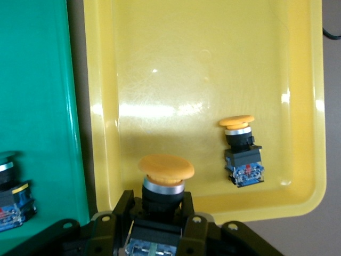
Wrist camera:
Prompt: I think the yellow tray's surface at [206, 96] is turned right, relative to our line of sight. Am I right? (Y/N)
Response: Y

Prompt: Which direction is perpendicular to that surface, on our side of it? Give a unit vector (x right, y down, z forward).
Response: (0.10, 0.02, -0.99)

